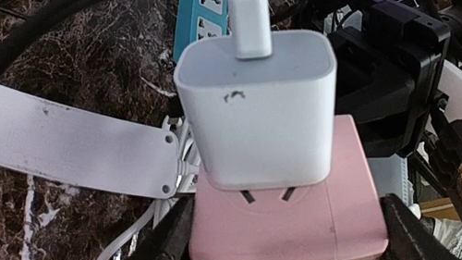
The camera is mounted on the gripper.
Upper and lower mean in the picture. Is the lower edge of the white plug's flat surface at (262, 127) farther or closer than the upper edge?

farther

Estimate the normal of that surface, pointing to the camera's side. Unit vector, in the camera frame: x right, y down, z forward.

(-0.02, 0.65, -0.76)

